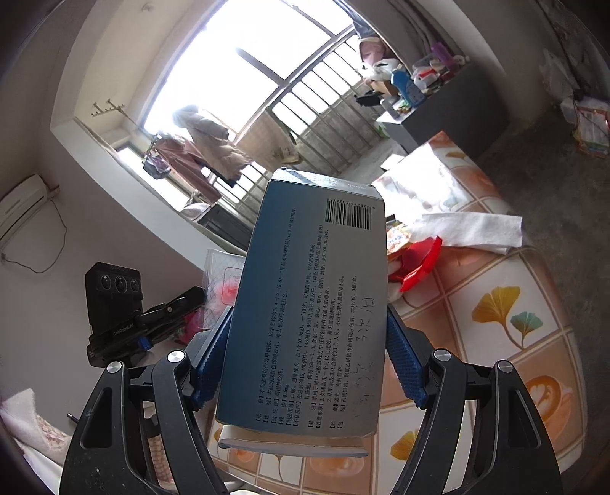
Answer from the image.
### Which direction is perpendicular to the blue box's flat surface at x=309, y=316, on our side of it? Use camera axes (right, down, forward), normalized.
(0.08, -0.39, -0.92)

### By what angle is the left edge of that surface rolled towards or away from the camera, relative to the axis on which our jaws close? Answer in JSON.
{"direction": "towards", "degrees": 6}

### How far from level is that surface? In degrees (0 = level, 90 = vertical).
60°

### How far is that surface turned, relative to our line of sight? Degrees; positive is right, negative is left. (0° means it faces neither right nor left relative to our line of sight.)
6

